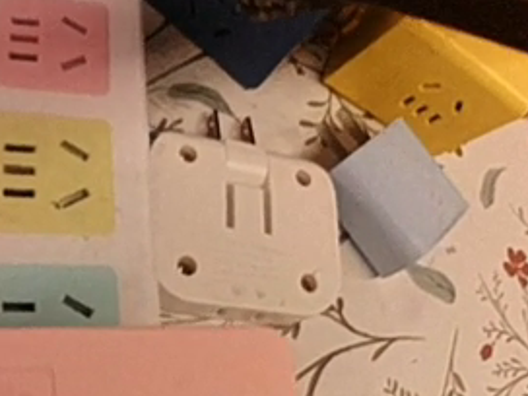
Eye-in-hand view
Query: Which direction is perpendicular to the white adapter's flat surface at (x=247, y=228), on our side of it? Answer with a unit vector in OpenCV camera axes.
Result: [0.47, -0.41, -0.78]
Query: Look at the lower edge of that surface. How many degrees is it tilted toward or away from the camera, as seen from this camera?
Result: toward by 25°
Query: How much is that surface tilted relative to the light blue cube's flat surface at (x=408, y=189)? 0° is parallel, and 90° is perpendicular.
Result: 5°
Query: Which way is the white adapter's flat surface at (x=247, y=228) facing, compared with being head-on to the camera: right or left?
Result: right
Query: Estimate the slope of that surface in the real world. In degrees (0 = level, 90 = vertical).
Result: 1°
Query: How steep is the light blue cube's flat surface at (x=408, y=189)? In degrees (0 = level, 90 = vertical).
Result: 4°
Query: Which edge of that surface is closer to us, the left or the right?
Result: left
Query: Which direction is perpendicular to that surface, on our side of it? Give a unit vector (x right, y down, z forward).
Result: [0.41, -0.39, -0.83]
